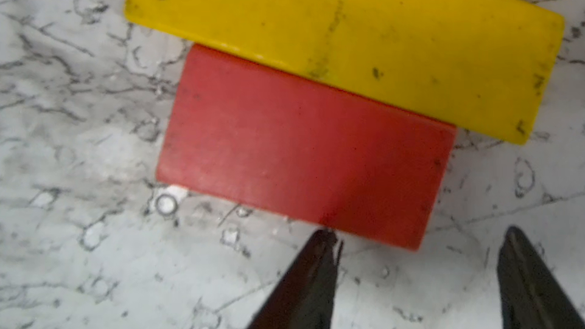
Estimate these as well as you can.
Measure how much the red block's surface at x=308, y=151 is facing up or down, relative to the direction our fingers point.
Up by 22°

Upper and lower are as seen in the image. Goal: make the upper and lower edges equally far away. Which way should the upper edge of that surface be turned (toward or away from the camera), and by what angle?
Turn it away from the camera by 21°

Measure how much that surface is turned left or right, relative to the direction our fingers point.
Right by 4°

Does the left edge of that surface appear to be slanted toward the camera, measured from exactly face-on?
No

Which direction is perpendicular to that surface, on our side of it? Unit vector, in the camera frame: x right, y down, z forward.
[-0.22, 0.37, -0.90]

